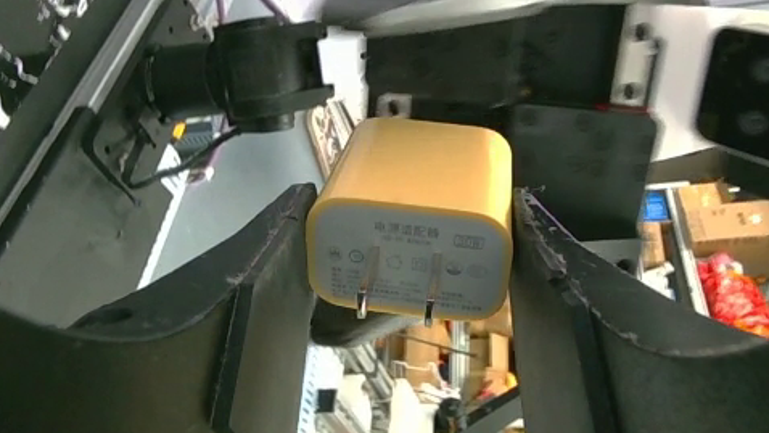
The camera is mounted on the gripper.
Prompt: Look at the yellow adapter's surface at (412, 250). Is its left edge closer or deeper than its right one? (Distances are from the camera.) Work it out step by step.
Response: Normal (right, down, forward): x=-0.17, y=0.50, z=-0.85
Result: deeper

